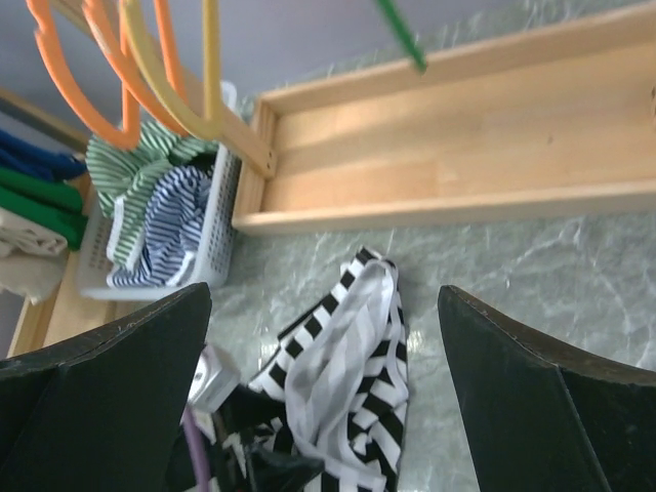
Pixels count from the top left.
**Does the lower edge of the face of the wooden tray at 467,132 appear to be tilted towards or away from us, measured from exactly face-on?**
towards us

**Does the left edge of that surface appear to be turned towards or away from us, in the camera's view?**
away from us

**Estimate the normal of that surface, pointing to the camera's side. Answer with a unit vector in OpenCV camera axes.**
(-0.42, -0.31, -0.85)

